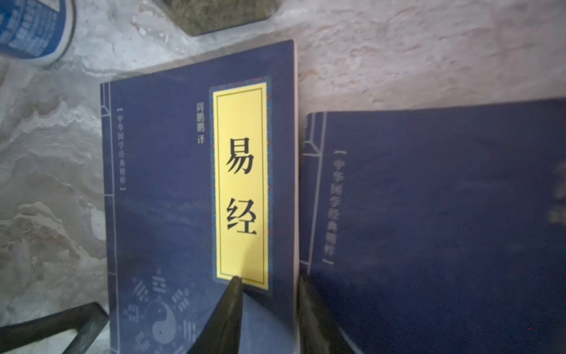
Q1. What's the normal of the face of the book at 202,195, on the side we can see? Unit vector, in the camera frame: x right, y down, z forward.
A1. [-0.31, 0.03, -0.95]

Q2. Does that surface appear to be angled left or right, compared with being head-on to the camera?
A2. Left.

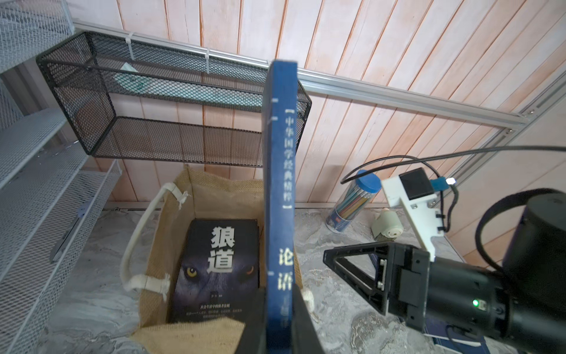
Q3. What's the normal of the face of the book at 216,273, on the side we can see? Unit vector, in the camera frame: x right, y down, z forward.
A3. [0.13, -0.69, -0.71]

